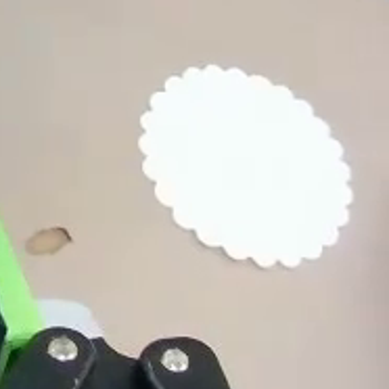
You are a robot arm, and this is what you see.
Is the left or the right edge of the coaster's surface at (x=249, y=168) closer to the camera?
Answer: the left edge
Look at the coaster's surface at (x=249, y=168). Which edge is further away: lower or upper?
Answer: the upper edge
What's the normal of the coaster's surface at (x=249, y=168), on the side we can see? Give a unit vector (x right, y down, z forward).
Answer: [0.35, -0.58, -0.74]
